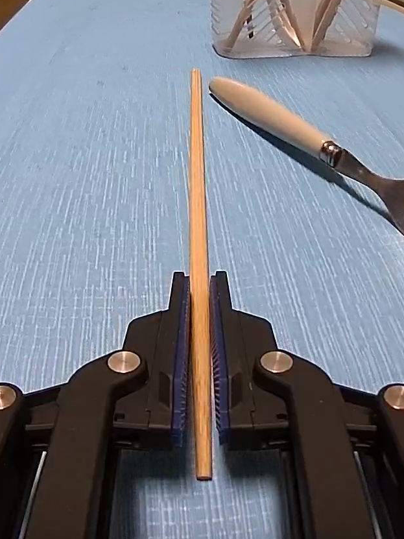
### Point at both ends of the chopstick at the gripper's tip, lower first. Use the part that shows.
203,479 and 194,68

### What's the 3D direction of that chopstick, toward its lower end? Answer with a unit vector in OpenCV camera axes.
(0.02, 0.77, -0.64)

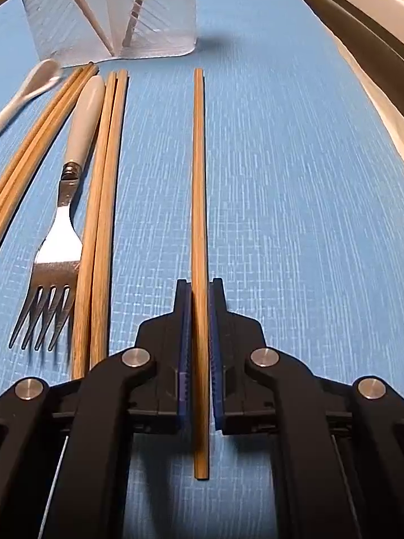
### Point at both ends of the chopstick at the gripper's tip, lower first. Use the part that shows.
201,479 and 197,68

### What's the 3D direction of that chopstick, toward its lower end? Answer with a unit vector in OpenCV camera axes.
(0.01, 0.87, -0.50)

